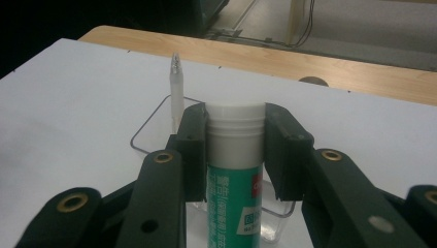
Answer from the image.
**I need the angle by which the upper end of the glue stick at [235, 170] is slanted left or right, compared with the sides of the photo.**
Left by 2 degrees.

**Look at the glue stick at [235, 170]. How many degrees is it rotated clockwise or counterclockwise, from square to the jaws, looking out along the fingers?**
Counterclockwise by 3 degrees.

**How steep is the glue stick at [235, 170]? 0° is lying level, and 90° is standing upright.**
46 degrees.

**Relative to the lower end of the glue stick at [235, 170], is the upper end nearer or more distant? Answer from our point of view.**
Nearer.

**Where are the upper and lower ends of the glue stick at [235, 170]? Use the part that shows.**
[233, 102] and [238, 247]

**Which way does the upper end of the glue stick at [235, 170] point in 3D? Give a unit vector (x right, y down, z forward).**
(-0.04, -0.99, -0.12)

